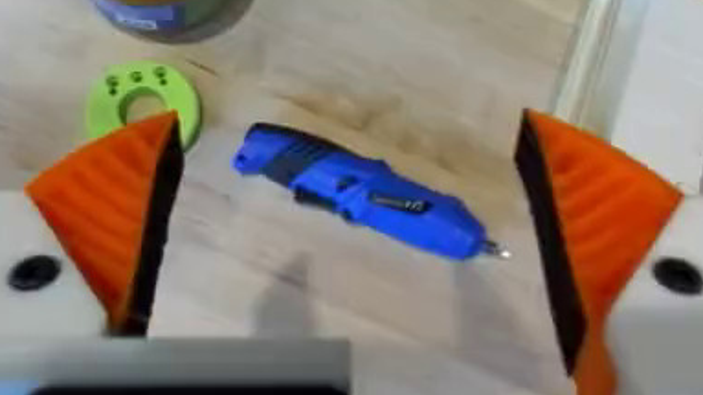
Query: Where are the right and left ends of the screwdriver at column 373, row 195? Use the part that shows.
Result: column 510, row 254 and column 242, row 139
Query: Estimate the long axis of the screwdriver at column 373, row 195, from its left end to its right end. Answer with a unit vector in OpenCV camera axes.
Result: (0.92, 0.39, -0.03)
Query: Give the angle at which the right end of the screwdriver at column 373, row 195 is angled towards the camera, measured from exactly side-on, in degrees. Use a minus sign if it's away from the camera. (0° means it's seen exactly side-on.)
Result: 0
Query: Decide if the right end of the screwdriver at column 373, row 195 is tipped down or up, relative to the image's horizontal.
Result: down
